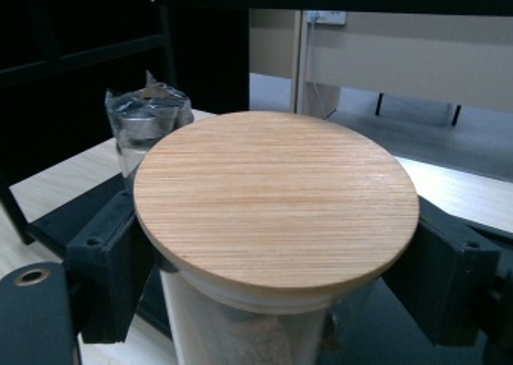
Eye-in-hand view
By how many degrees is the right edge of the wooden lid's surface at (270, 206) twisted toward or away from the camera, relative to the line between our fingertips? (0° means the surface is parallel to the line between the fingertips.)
1° away from the camera

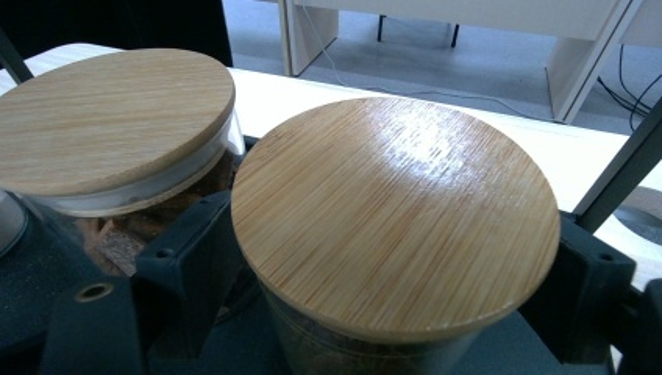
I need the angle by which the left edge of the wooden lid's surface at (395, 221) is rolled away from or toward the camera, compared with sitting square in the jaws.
2° away from the camera

